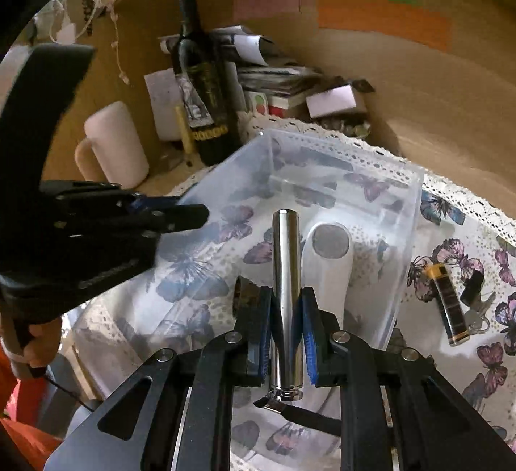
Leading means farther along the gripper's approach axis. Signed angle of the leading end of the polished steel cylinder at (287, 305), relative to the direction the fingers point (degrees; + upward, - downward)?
52
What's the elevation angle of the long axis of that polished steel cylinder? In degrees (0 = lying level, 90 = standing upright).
15 degrees.
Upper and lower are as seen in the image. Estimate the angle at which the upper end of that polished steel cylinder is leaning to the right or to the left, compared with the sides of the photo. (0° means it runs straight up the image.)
0 degrees.
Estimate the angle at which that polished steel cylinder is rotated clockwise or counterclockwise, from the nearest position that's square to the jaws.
0 degrees.
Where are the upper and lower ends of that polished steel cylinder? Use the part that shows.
(287, 209) and (286, 400)
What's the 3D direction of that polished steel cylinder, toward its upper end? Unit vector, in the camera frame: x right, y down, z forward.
x=0.05, y=-0.91, z=0.41
